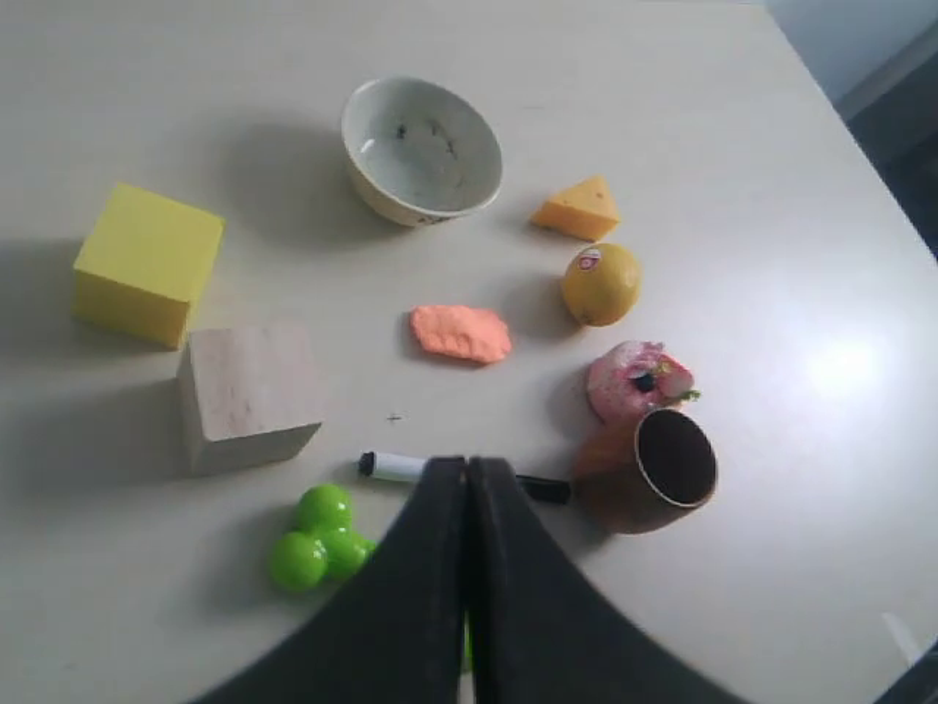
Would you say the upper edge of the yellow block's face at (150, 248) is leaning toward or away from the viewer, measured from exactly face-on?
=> Away from the viewer
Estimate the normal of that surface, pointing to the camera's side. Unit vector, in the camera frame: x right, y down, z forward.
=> (0.42, -0.41, -0.81)
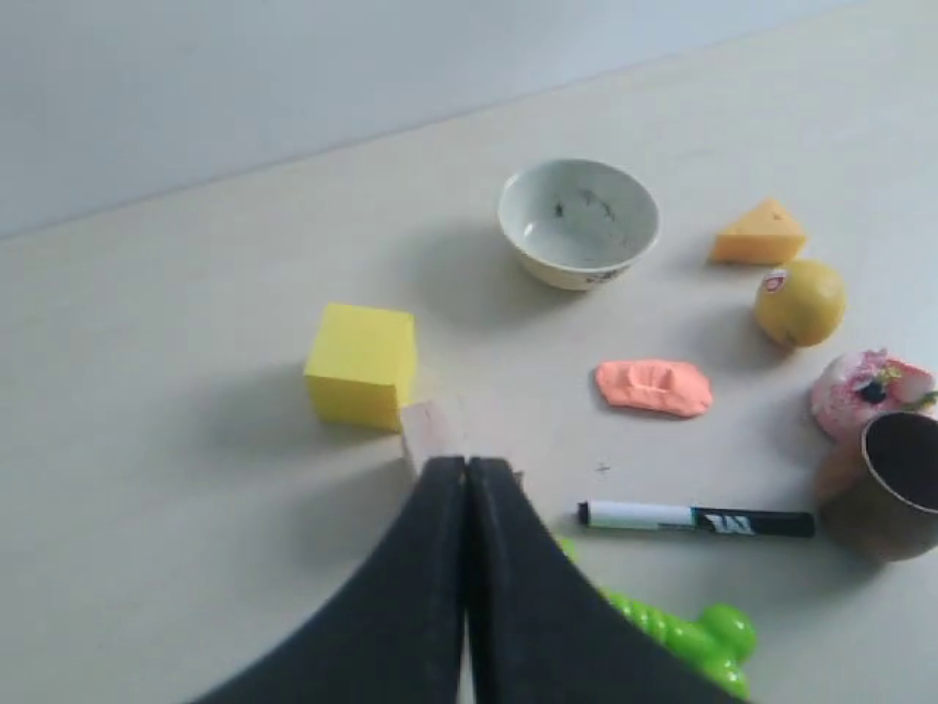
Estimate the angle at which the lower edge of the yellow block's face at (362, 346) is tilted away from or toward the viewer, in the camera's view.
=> Toward the viewer by 35 degrees
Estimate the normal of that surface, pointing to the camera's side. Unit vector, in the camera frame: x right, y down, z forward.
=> (0.02, -0.57, -0.82)
